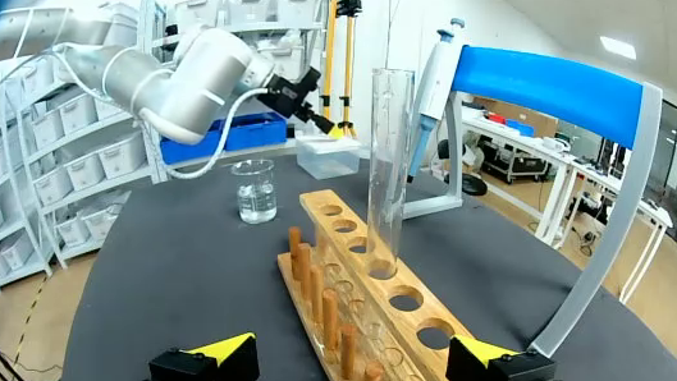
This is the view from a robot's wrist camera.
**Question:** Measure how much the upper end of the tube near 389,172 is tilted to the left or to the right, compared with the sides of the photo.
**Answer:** To the right by 5 deg

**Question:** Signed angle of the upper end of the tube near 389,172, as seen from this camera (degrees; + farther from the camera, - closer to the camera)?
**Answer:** -27

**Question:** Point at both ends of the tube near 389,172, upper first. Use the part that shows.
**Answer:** 397,69 and 378,276

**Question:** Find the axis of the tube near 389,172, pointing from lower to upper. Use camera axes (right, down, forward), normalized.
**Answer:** (-0.01, -0.89, -0.45)

